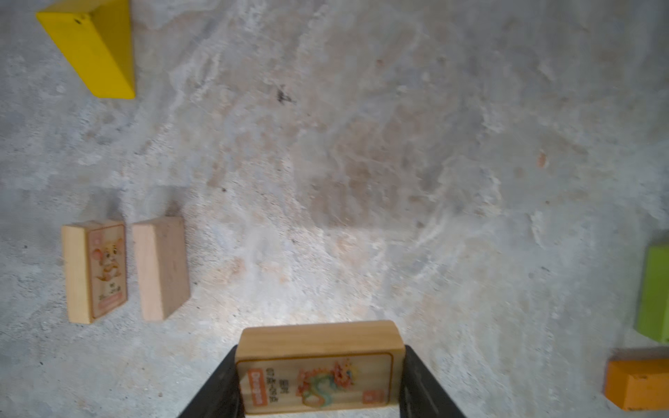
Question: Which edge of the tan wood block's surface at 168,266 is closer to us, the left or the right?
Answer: The left edge.

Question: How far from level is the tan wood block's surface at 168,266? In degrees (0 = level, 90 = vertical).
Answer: 90°.

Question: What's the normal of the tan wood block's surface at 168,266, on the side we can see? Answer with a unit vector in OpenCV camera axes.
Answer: (1.00, 0.03, 0.02)

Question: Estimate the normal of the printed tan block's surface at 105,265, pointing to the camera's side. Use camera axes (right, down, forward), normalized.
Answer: (0.99, 0.11, 0.03)

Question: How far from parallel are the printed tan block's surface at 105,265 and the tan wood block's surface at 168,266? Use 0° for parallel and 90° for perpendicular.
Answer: 5°.

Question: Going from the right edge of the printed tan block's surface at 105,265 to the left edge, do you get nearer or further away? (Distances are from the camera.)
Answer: Nearer.

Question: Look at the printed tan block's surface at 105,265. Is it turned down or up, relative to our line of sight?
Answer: Down.

